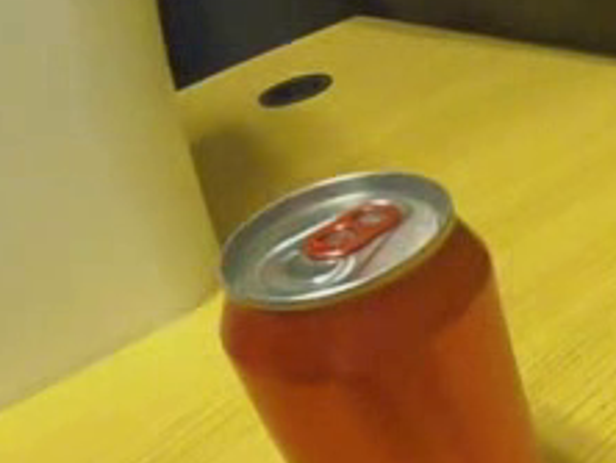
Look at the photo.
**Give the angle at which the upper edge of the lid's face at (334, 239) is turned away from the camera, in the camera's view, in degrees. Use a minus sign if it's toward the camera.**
57

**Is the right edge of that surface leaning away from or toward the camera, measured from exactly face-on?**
toward

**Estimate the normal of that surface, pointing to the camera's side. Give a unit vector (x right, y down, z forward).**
[-0.28, -0.81, -0.51]

